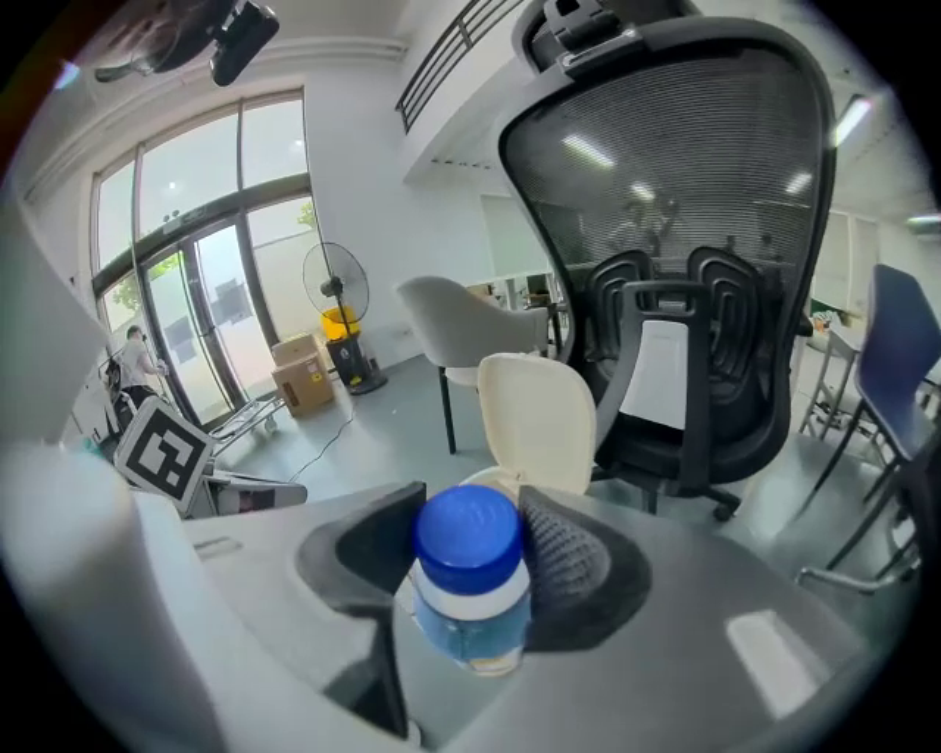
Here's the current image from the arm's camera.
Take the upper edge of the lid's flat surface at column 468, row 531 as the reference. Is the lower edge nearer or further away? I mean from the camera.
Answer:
Nearer
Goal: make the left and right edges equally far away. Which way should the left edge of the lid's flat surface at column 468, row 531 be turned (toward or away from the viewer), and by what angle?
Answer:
Turn it 7 degrees toward the viewer
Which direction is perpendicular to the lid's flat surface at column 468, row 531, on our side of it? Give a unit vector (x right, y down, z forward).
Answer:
(-0.10, -0.79, -0.61)
